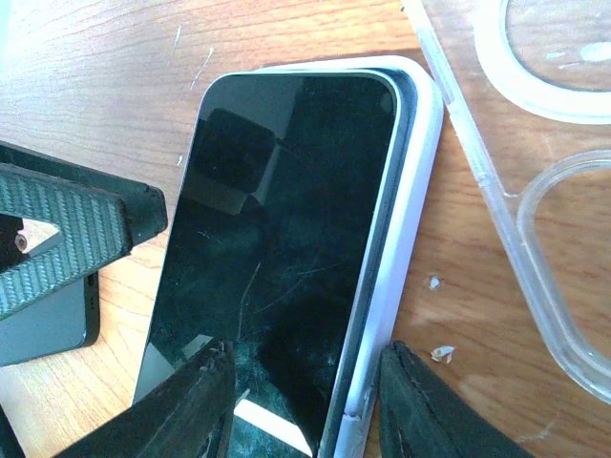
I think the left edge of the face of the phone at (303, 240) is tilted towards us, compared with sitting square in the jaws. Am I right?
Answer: no
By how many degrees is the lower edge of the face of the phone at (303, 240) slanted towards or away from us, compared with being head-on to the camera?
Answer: towards by 3°
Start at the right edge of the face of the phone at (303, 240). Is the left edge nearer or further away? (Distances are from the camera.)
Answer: further away
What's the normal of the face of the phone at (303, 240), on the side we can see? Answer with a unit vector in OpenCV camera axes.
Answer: [-0.54, -0.07, -0.84]
